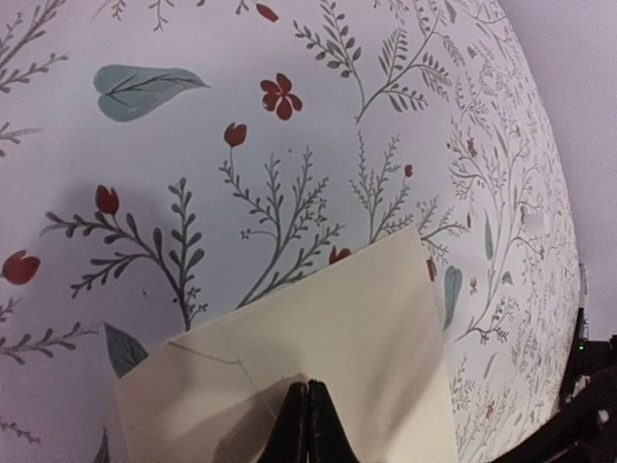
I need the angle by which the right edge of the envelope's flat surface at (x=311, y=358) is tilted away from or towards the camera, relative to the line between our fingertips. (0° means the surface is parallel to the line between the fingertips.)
away from the camera by 36 deg
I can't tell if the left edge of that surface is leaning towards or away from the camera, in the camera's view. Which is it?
towards the camera
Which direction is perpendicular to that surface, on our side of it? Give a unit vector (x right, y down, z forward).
x=0.59, y=-0.09, z=-0.80
